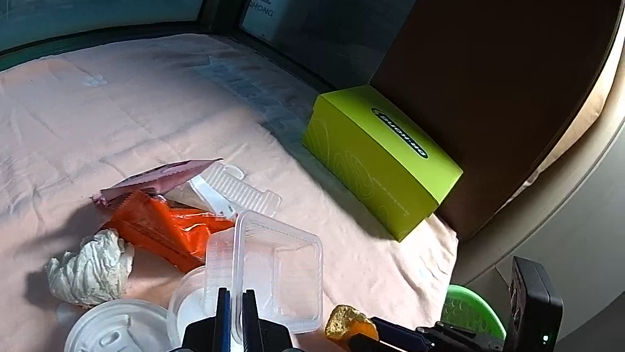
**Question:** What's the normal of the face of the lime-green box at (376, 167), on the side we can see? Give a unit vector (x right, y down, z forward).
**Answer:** [-0.63, 0.32, -0.71]

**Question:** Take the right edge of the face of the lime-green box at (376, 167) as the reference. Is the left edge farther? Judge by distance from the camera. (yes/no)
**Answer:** yes

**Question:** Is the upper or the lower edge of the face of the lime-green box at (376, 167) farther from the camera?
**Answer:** the lower edge

